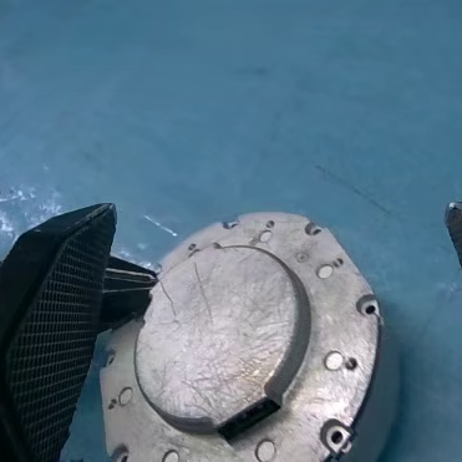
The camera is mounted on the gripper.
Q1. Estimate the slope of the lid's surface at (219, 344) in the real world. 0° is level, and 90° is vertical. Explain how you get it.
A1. Normal (right, down, forward): [-0.43, -0.54, -0.73]
Up: [-0.35, -0.52, -0.78]
Result: 6 degrees.

